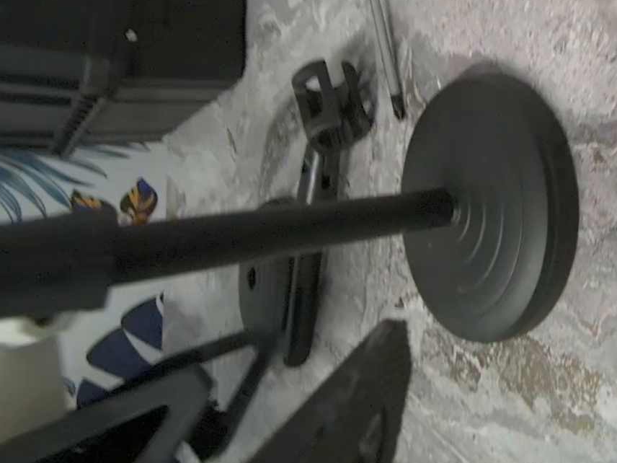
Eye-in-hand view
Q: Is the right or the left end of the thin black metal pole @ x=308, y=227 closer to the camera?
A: left
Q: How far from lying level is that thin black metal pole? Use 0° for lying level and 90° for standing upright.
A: 82°
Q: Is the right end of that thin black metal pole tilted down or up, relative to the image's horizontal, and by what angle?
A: 9° up
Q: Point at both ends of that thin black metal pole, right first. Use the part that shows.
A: x=454, y=203 and x=112, y=259
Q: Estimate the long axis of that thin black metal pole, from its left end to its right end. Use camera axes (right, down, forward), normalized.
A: x=0.88, y=-0.09, z=0.47
